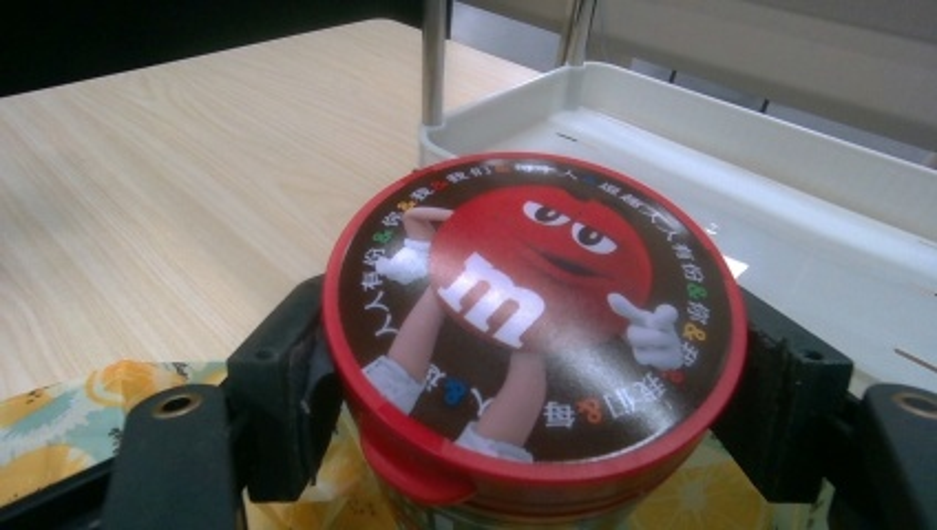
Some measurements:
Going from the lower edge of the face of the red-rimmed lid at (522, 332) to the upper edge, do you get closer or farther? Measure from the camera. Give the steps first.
Normal (right, down, forward): x=0.04, y=-0.66, z=-0.75
Result: farther
